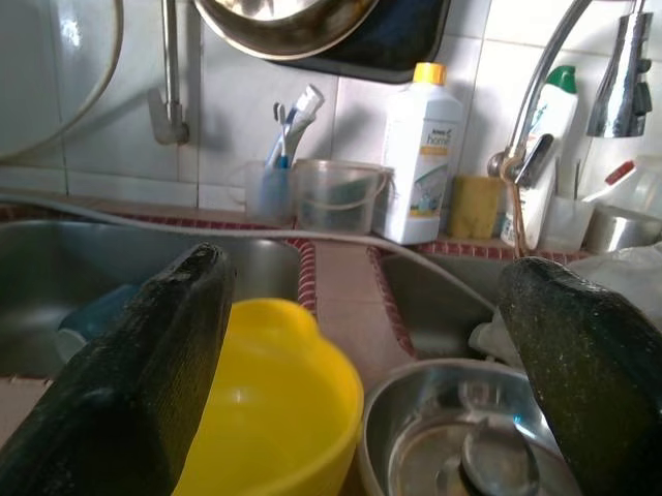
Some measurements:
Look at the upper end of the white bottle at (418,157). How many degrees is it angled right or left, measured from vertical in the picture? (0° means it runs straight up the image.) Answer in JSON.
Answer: {"direction": "right", "degrees": 8}
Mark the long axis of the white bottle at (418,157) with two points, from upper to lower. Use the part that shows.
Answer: (431,63) and (406,244)
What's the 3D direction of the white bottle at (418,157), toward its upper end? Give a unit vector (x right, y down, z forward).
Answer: [0.09, -0.96, -0.26]
